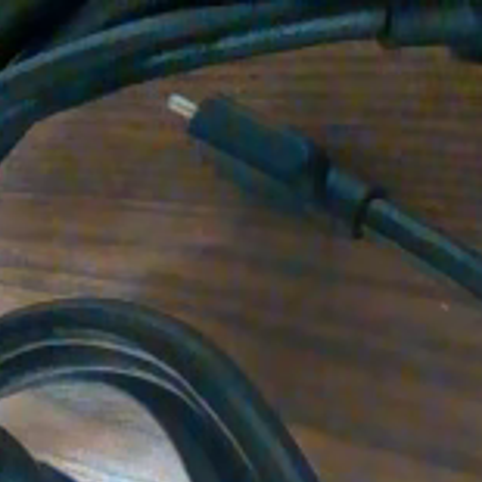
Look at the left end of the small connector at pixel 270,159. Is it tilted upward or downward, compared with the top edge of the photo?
Up

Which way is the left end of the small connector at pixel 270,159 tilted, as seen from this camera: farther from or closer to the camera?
Farther

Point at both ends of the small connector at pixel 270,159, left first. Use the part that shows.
169,101 and 369,215

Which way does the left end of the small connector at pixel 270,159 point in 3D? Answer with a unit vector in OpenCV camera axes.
[-0.76, -0.45, 0.47]

